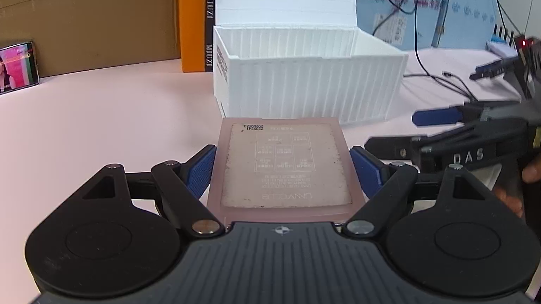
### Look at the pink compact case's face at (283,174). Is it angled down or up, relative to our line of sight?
Up.

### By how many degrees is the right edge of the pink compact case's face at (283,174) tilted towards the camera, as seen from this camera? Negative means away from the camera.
-2

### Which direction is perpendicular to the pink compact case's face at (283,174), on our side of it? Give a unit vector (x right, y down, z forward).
(0.00, -0.67, -0.74)

